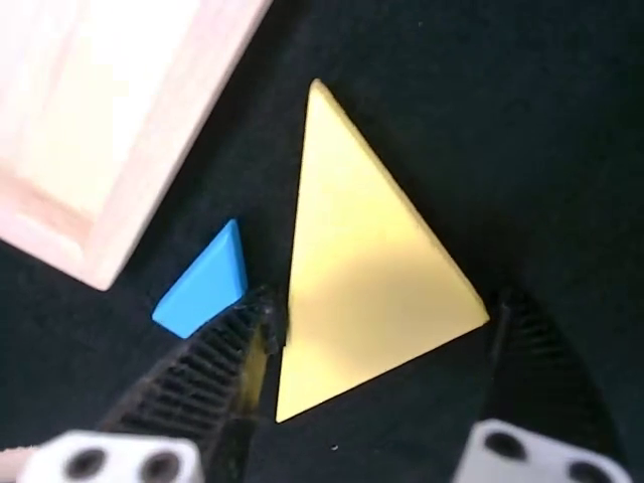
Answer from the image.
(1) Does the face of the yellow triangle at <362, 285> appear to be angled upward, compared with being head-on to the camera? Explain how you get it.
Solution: Normal (right, down, forward): x=-0.12, y=0.47, z=-0.87
Result: No.
